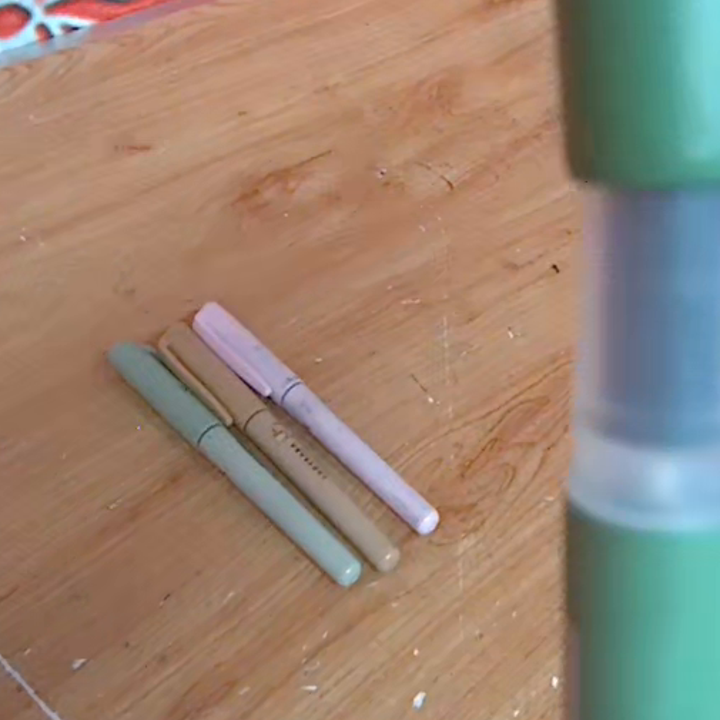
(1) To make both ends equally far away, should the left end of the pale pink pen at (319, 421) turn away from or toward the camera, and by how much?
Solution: Turn it 27° toward the camera.
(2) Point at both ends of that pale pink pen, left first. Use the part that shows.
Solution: (198, 311) and (435, 527)
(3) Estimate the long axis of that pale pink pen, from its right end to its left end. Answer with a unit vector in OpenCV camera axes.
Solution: x=-0.69, y=-0.58, z=0.45
